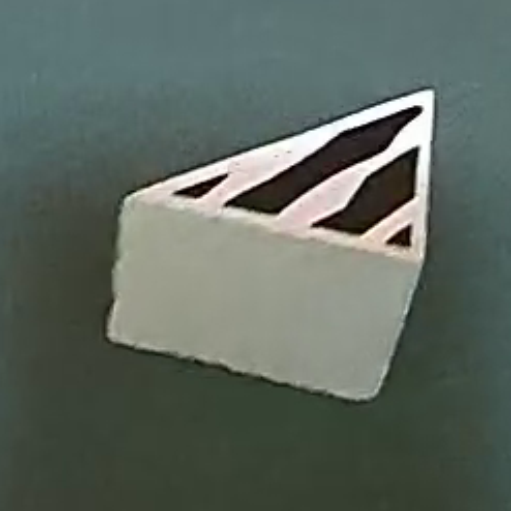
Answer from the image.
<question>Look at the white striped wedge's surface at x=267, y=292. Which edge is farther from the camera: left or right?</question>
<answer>left</answer>
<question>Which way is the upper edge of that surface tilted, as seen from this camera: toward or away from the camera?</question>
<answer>toward</answer>
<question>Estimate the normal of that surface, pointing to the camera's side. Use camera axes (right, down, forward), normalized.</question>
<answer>x=-0.13, y=0.67, z=-0.73</answer>
